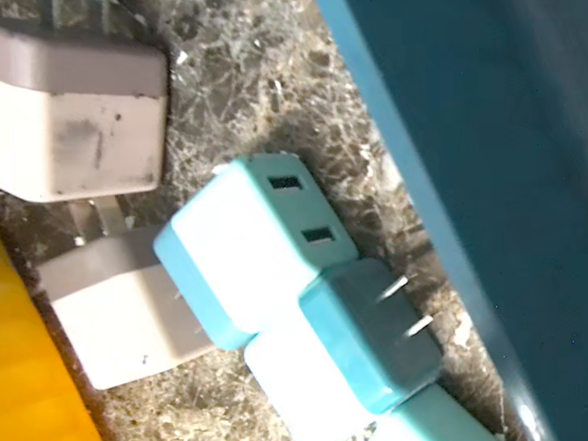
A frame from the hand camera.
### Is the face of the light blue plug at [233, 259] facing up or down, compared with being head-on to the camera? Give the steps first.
Normal (right, down, forward): [-0.64, 0.12, -0.76]
Result: down

